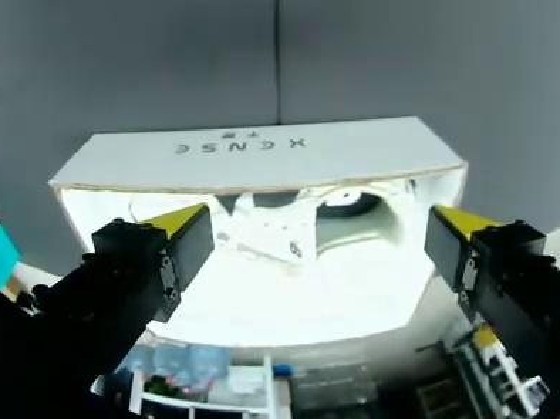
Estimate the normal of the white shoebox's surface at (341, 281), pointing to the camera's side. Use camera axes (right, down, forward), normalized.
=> [0.02, 0.65, -0.76]
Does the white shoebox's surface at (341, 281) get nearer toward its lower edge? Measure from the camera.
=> no
